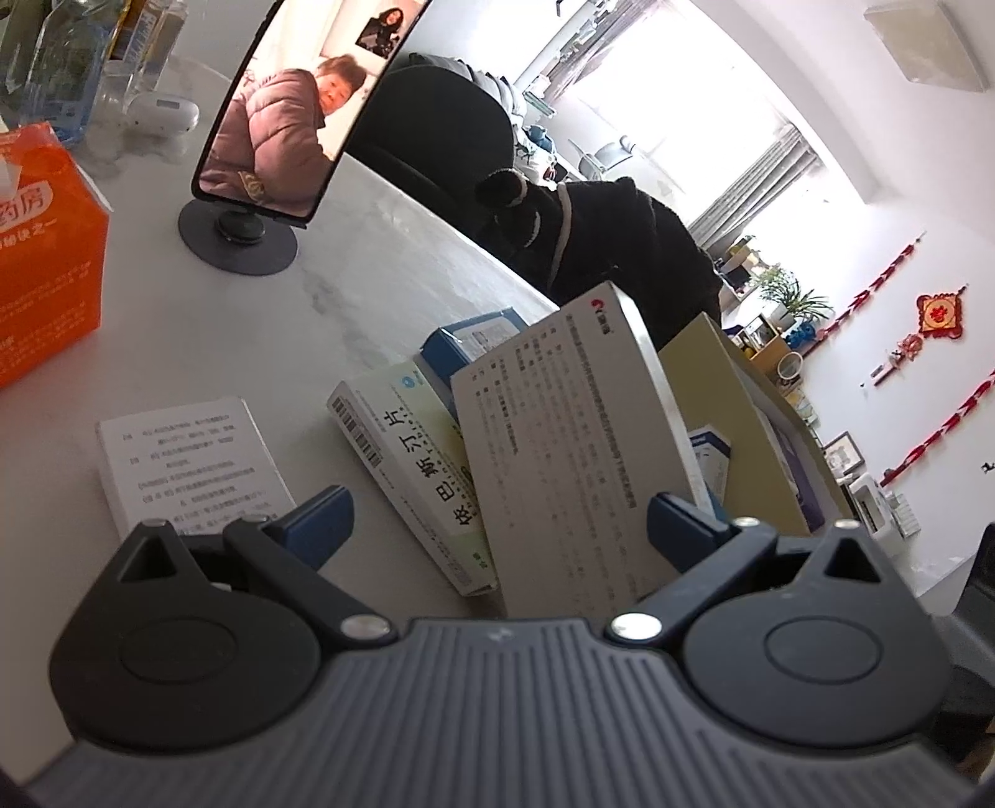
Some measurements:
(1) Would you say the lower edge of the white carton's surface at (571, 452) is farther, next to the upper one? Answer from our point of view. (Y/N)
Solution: N
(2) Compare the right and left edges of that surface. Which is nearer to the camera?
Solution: Right.
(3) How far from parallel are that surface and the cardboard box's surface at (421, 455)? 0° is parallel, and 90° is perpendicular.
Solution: 80 degrees.
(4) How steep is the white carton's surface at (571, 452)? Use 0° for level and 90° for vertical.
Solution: 79 degrees.
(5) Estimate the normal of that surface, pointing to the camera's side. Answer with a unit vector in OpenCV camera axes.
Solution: x=-0.64, y=-0.28, z=-0.72
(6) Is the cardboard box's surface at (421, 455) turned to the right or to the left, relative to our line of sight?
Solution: Right.
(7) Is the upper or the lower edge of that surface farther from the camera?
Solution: Upper.
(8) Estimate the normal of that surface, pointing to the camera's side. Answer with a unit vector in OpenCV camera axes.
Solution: x=0.60, y=-0.58, z=-0.55
